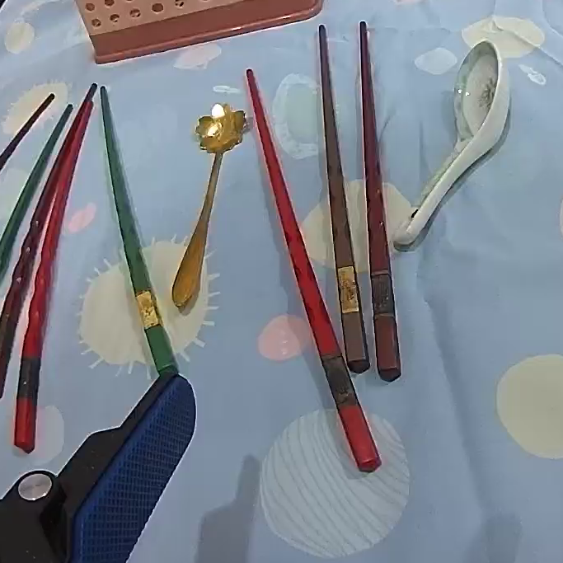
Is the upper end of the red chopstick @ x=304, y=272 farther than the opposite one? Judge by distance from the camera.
yes
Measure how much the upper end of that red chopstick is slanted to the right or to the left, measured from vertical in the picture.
17 degrees left
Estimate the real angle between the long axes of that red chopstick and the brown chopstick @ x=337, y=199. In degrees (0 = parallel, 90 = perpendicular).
11 degrees
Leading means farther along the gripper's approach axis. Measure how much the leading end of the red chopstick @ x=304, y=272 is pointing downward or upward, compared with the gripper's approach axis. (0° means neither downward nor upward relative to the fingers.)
33 degrees up
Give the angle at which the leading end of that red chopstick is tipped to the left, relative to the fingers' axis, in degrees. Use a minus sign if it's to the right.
24
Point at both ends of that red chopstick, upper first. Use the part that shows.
x=247, y=69 and x=372, y=471
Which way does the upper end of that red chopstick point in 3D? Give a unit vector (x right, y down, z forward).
(-0.20, -0.75, 0.63)
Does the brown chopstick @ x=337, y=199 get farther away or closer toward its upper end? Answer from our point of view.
farther away
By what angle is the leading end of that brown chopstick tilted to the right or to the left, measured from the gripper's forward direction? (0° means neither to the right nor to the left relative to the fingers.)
12 degrees left
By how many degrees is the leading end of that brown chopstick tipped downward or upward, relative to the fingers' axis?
35 degrees up
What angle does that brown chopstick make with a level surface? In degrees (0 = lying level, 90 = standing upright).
1 degree
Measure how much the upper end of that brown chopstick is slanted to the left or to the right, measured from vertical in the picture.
6 degrees left
